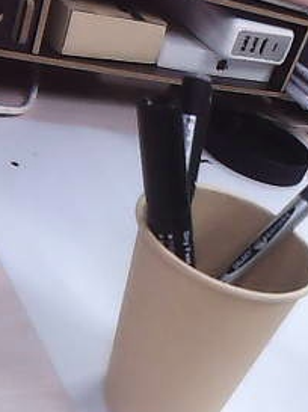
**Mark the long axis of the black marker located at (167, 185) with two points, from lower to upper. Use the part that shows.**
(175, 266) and (158, 99)

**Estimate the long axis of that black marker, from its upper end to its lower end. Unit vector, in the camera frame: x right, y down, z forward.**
(0.09, 0.92, 0.38)

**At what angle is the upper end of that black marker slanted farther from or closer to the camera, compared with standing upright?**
farther by 3°

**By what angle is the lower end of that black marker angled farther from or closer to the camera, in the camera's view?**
farther by 21°

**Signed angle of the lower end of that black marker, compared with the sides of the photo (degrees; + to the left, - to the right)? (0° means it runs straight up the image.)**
-6

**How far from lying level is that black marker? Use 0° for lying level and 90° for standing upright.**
66°

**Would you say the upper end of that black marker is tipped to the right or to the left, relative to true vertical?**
left

